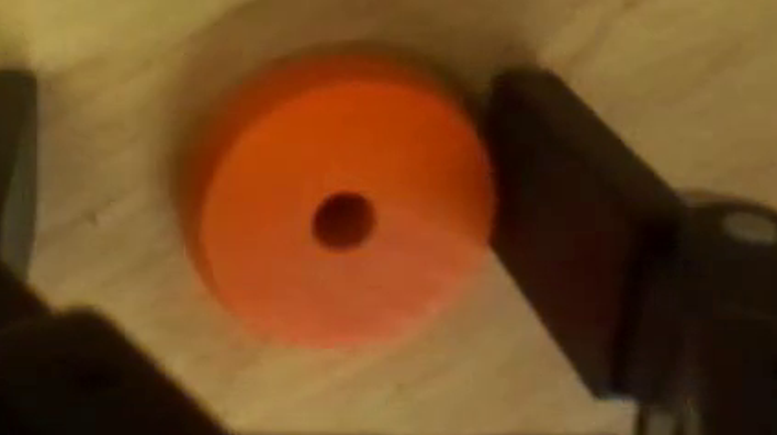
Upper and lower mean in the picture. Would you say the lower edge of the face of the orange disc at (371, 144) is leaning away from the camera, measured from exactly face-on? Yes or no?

Yes

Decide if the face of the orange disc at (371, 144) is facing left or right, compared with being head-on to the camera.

Right

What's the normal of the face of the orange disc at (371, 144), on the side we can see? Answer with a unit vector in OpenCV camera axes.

(0.28, 0.40, -0.87)

